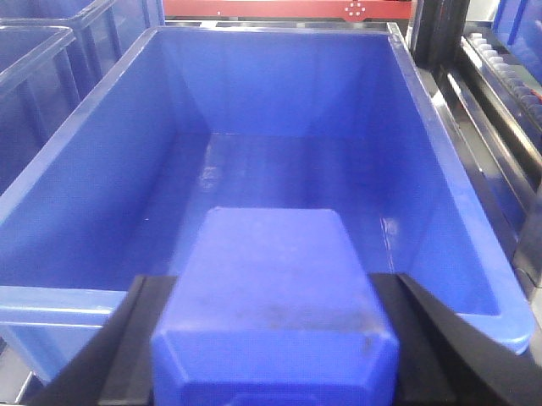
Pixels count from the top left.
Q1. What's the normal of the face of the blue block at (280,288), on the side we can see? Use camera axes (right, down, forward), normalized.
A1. (0.02, -0.91, -0.42)

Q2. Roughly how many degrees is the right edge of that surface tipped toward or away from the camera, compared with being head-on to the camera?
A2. Away from the camera by 3°

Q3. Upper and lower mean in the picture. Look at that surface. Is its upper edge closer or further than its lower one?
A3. Further

